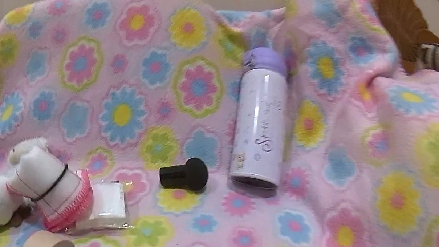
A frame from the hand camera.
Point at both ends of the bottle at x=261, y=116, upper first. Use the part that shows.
x=265, y=47 and x=252, y=186
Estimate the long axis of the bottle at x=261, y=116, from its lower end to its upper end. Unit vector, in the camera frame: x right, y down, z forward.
x=0.16, y=-0.91, z=0.39
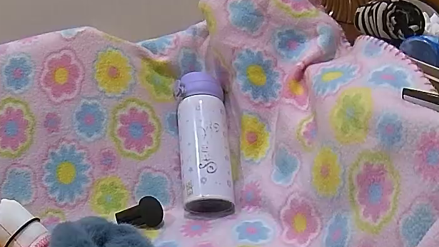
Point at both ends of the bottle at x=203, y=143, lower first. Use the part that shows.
x=211, y=215 and x=194, y=71
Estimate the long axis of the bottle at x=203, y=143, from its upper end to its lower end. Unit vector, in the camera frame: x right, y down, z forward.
x=0.10, y=0.87, z=-0.48
